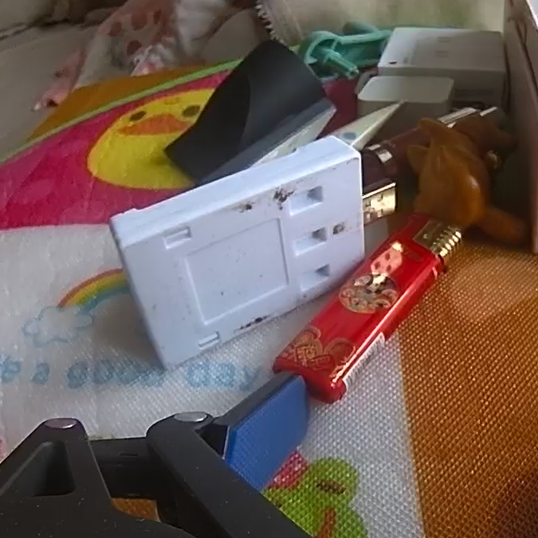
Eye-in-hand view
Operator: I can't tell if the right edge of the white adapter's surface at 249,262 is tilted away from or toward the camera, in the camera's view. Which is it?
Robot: away from the camera
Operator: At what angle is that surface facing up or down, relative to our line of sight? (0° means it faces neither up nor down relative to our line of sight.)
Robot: 34 deg down
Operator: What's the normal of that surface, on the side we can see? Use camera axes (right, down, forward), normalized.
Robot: (0.45, 0.51, -0.73)
